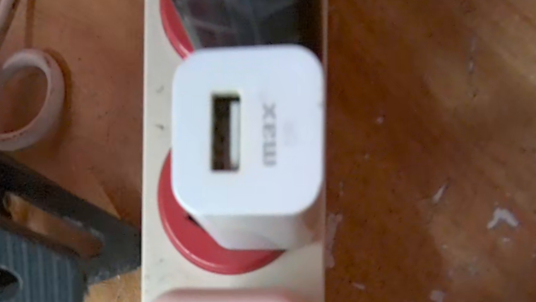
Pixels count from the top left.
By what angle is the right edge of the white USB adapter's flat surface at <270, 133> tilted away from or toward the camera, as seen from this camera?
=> toward the camera by 7°
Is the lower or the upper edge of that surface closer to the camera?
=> the lower edge
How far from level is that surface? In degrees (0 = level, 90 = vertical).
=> 28°
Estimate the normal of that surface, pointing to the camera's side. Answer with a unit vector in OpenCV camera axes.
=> [-0.11, -0.36, -0.93]
